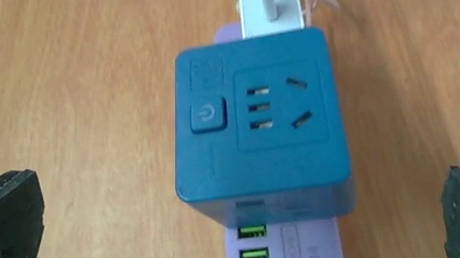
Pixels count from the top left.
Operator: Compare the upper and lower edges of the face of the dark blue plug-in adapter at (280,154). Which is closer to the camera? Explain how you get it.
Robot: Normal (right, down, forward): (-0.23, -0.33, -0.91)
Result: lower
